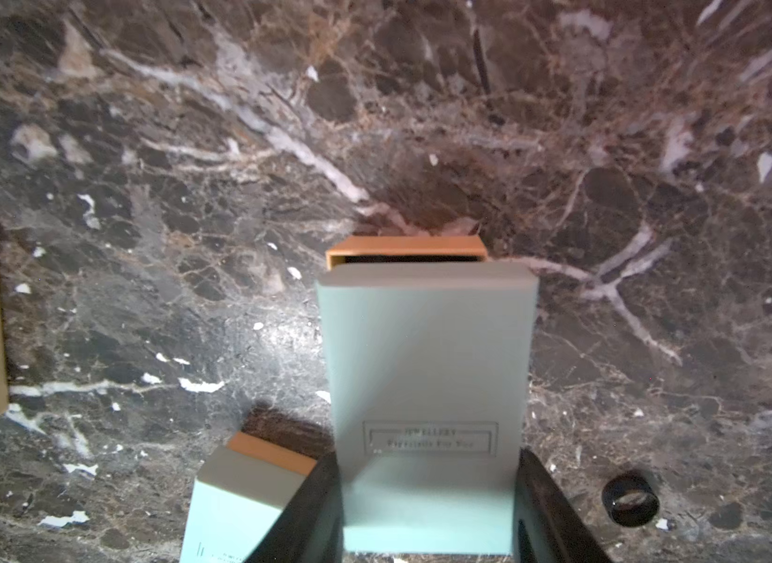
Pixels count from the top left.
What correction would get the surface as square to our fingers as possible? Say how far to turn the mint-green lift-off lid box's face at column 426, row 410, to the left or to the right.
0°

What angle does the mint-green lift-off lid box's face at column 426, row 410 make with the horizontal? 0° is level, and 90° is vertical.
5°

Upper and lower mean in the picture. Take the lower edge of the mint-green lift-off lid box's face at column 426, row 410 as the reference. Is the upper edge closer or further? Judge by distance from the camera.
Closer

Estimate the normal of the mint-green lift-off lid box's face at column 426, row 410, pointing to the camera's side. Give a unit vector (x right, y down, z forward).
x=-0.12, y=0.25, z=-0.96

